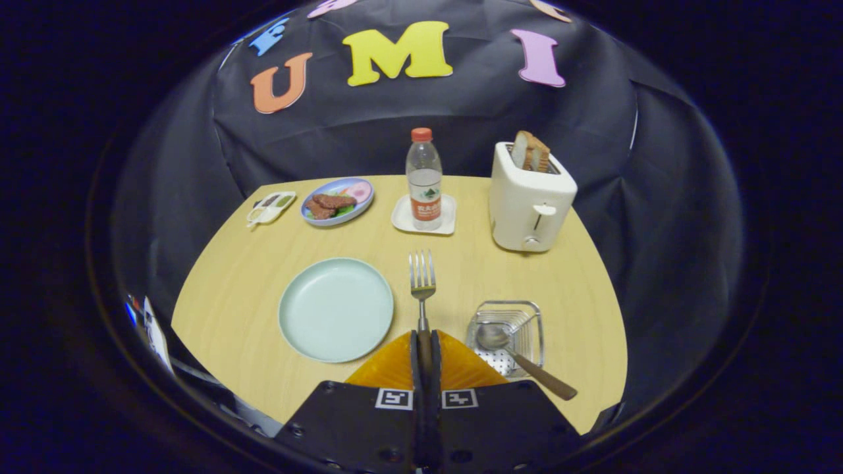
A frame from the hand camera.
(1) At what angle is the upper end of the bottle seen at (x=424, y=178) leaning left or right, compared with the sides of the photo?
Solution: 4 degrees left
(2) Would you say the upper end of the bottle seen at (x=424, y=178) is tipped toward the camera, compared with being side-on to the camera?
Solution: yes
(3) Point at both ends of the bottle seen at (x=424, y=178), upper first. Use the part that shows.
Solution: (x=420, y=127) and (x=428, y=230)
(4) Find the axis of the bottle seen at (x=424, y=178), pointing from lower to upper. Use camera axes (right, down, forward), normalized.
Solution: [-0.07, -0.74, -0.67]
